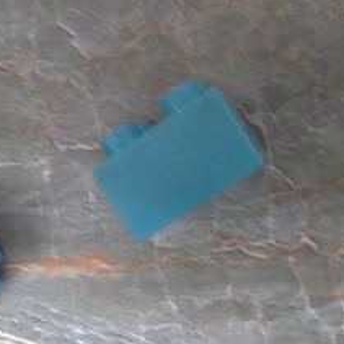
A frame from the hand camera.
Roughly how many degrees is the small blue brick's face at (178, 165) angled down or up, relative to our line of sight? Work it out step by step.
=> Normal (right, down, forward): [-0.15, 0.11, -0.98]
Result: 6 degrees down
